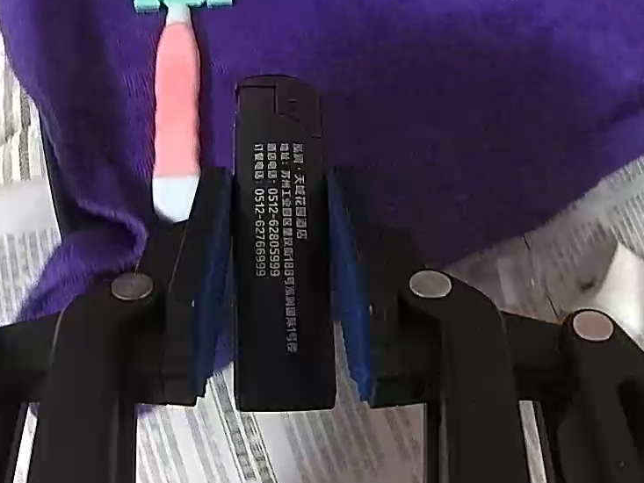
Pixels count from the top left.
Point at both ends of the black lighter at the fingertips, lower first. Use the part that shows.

x=291, y=412 and x=276, y=74

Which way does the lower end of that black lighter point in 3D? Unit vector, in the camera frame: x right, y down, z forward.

x=0.07, y=0.96, z=-0.28

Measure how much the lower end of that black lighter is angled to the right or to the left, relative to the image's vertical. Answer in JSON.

{"direction": "right", "degrees": 3}

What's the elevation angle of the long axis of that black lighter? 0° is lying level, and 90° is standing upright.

2 degrees.

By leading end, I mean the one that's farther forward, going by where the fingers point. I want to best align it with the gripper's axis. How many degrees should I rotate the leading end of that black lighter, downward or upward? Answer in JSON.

{"turn": "down", "degrees": 37}

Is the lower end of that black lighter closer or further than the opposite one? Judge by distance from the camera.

Closer.

